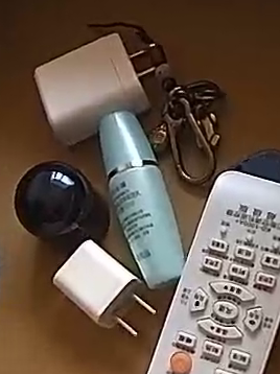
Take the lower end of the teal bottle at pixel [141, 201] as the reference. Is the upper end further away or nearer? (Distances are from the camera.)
further away
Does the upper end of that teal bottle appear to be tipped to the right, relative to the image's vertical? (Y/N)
N
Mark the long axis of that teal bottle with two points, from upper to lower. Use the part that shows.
[114, 113] and [171, 288]
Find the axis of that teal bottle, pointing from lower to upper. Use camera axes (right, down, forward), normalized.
(-0.28, -0.89, 0.36)
